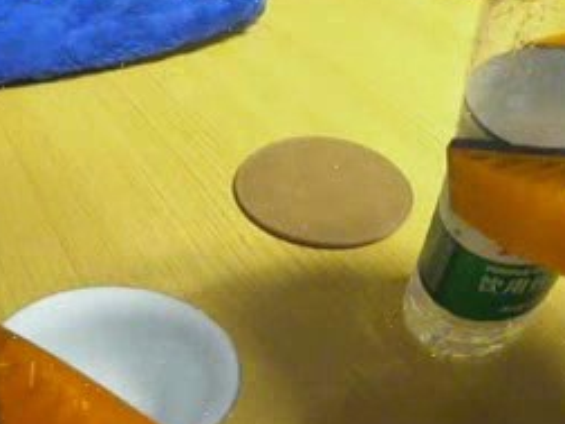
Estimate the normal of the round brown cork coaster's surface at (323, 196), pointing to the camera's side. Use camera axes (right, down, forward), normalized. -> x=0.18, y=-0.74, z=-0.65
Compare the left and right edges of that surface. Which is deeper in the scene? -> the right edge
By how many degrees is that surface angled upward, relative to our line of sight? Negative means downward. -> 51
